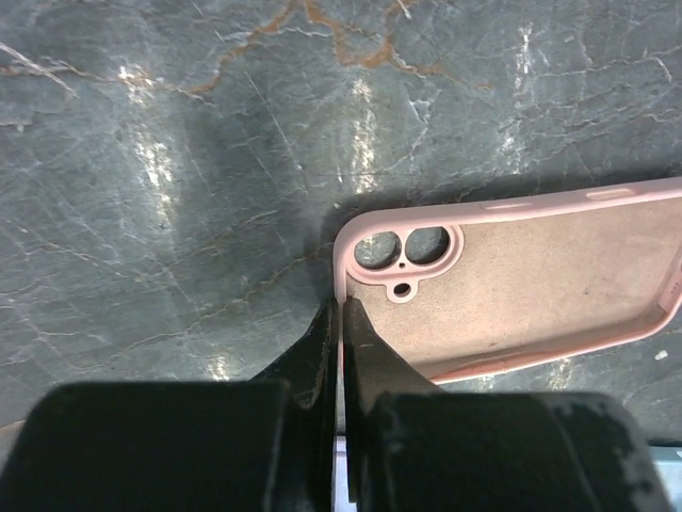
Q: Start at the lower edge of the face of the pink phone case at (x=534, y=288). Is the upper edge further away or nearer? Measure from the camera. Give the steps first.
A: Normal (right, down, forward): x=0.21, y=0.48, z=-0.85
Result: nearer
